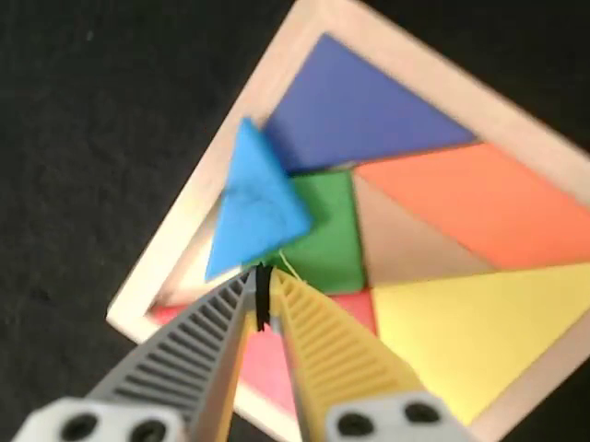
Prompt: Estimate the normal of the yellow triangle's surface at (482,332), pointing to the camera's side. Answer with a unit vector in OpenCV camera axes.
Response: x=-0.13, y=0.16, z=-0.98

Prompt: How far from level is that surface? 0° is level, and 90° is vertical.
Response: 2°

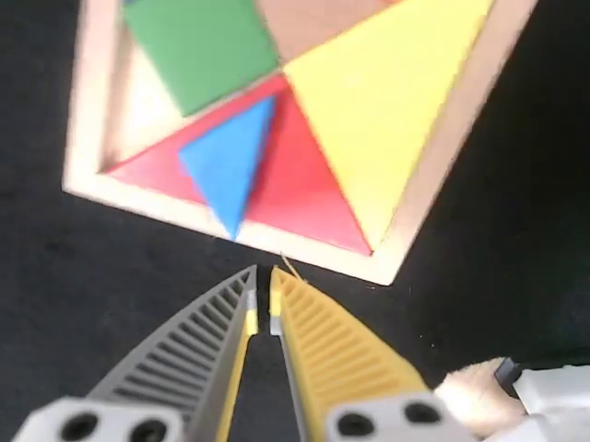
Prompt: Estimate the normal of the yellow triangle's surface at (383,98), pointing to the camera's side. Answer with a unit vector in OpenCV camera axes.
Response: x=-0.05, y=0.38, z=-0.92

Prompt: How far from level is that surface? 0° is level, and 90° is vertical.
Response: 1°

